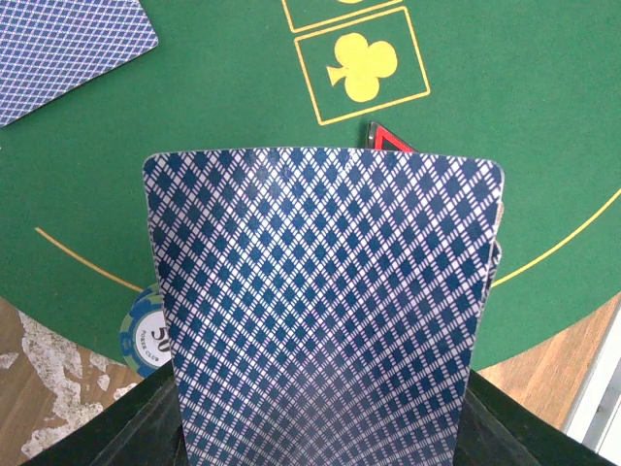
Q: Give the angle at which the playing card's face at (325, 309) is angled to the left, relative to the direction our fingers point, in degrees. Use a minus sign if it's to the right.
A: 5
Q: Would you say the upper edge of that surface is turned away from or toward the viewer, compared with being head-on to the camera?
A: Toward
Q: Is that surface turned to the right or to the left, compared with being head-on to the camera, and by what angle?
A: Left by 3 degrees
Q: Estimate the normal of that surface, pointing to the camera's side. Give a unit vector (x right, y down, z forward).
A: [-0.08, 0.28, -0.96]
